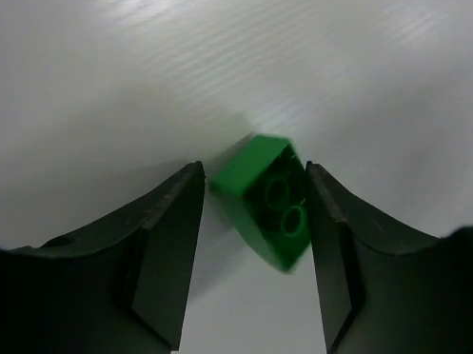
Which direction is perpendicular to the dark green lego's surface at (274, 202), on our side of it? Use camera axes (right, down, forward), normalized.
(0.52, 0.22, -0.83)
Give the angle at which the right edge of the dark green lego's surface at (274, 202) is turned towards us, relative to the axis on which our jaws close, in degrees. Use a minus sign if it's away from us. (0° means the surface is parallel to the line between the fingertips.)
-36
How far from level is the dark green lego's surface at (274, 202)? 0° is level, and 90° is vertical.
11°
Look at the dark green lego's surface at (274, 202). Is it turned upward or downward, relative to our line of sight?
Downward
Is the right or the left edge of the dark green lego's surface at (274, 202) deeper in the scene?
The right edge
